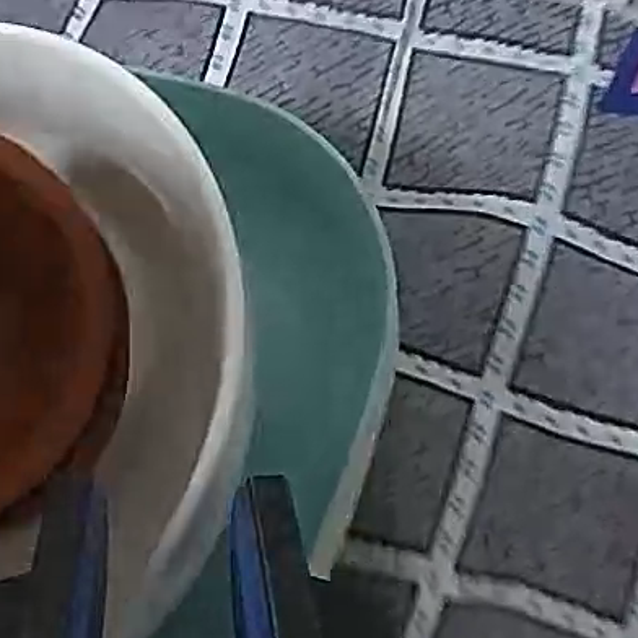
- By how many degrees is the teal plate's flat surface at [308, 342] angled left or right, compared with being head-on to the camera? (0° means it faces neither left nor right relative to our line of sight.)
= 16° left
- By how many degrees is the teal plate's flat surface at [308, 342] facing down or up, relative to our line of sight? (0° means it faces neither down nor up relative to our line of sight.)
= 18° up
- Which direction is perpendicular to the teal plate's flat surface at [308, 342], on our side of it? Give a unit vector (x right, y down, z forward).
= [-0.26, -0.32, -0.91]
